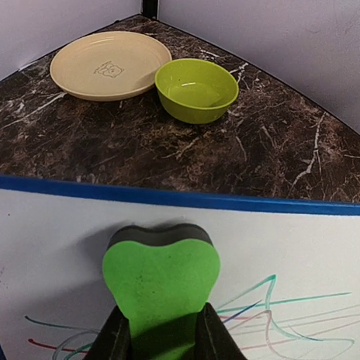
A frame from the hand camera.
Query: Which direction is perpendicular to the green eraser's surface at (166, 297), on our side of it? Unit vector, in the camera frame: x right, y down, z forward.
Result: [0.10, 0.08, -0.99]
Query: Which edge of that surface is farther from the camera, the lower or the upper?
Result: lower
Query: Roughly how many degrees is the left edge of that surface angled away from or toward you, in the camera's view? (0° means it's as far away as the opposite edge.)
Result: 3° toward
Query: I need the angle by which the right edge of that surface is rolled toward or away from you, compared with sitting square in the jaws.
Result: 1° away
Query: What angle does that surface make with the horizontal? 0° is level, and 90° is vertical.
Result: 37°
